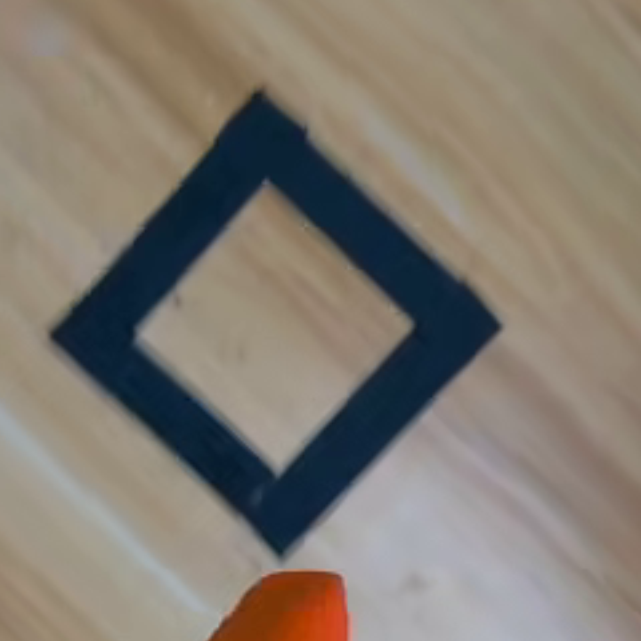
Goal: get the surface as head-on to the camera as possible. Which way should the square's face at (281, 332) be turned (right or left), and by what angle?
Turn it 20° right
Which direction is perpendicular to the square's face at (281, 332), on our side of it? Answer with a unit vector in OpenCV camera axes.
[-0.31, -0.09, -0.95]
